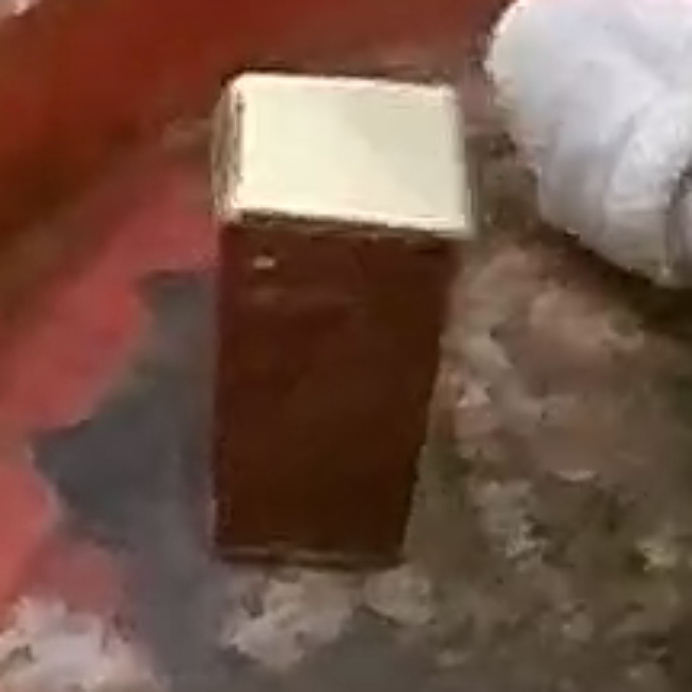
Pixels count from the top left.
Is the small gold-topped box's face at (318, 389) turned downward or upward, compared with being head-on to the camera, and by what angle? 45 deg down.
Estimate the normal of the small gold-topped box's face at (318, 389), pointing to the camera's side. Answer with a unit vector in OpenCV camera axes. (-0.02, 0.69, -0.72)
